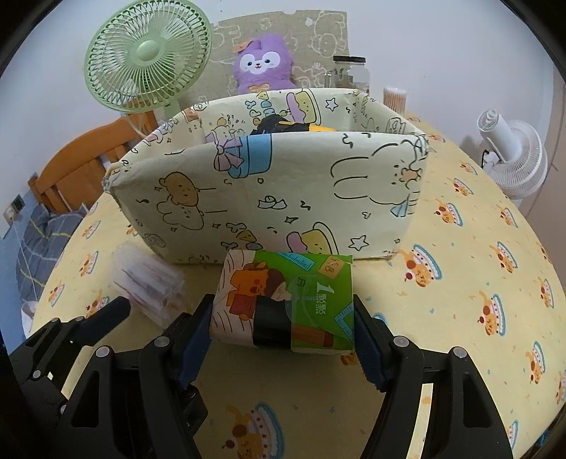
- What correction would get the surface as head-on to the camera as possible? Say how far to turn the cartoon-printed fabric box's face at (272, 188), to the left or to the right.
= Turn it to the right by 3 degrees
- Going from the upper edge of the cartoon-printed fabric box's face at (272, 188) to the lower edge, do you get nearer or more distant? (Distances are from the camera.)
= More distant
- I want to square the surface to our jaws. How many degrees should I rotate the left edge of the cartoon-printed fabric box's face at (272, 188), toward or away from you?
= Turn it toward me by 1 degree
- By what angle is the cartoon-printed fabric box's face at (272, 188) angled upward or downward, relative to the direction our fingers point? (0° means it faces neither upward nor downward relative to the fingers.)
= Downward by 35 degrees
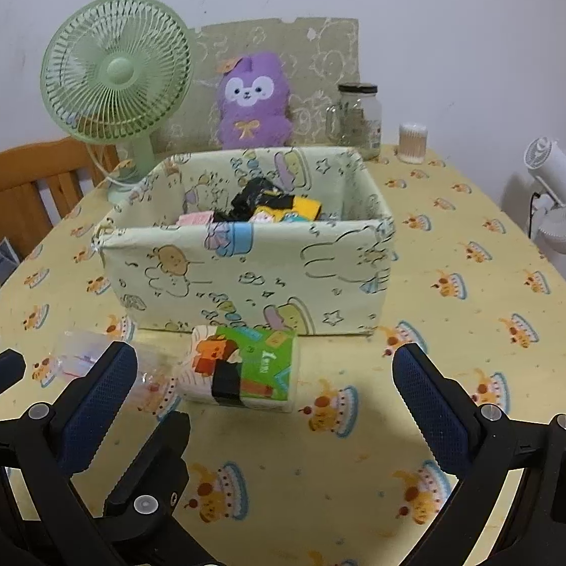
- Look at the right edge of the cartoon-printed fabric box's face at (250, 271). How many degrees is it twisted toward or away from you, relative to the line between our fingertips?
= Toward me by 4 degrees
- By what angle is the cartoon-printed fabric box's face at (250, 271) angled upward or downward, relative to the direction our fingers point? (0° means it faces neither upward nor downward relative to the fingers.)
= Downward by 22 degrees
